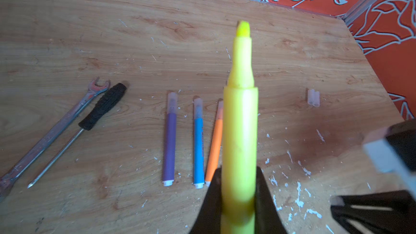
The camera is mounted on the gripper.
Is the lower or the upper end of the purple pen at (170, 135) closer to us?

lower

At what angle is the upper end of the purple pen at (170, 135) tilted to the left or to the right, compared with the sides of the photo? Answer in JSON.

{"direction": "right", "degrees": 3}

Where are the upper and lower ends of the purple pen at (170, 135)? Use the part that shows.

(173, 92) and (167, 186)

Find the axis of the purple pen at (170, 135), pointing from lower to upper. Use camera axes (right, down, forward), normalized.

[-0.06, -0.95, 0.31]

